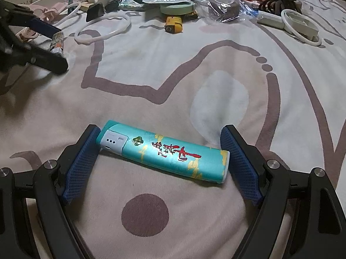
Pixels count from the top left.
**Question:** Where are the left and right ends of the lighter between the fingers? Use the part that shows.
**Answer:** (99, 130) and (228, 169)

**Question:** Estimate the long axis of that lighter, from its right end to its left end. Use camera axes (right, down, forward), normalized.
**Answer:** x=-0.95, y=-0.27, z=0.16

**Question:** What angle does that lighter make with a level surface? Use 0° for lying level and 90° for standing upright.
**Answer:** 0 degrees.

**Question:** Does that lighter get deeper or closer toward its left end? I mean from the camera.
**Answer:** Deeper.

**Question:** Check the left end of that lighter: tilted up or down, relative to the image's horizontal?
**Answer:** Up.

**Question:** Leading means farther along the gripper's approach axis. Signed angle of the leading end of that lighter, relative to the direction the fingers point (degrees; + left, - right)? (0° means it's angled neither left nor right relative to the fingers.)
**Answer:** 70

